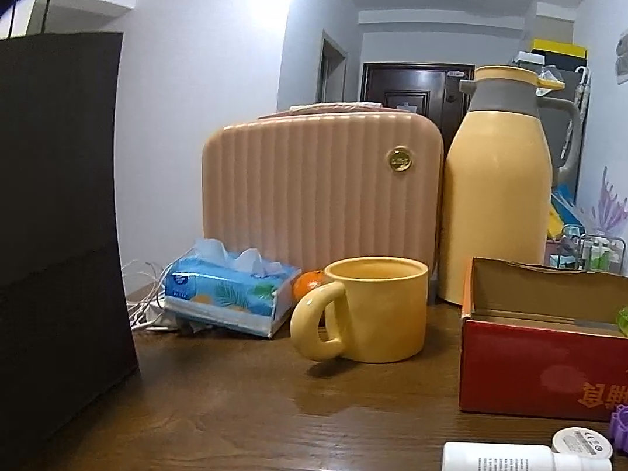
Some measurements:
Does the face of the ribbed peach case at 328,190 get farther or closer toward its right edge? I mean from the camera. closer
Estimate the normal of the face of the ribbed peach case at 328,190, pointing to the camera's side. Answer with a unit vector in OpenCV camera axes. x=-0.25, y=0.15, z=-0.96
